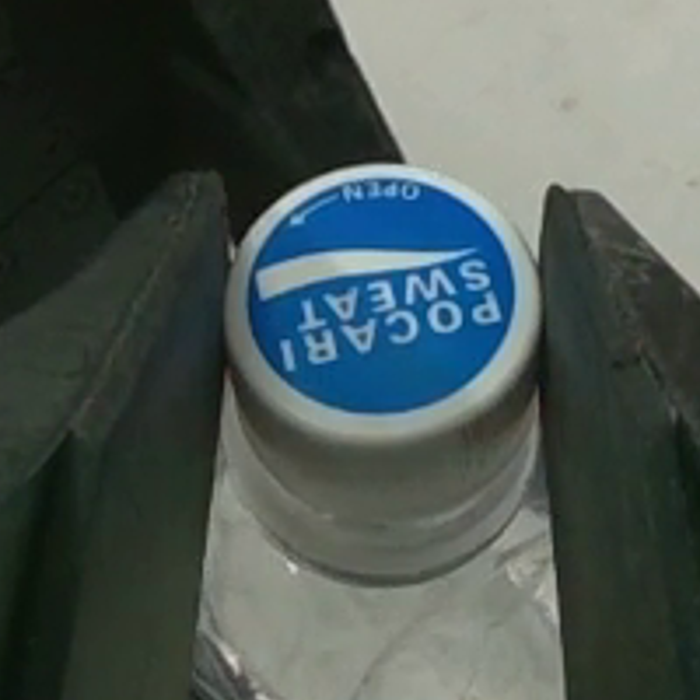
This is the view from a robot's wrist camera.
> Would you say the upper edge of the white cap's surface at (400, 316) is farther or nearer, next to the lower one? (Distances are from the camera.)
Farther
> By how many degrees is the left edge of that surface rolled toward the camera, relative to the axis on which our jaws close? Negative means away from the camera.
-3
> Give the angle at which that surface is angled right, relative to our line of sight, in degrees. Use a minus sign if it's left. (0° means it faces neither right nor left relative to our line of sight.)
-3
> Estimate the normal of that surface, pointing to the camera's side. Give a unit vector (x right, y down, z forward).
[-0.08, -0.29, -0.95]
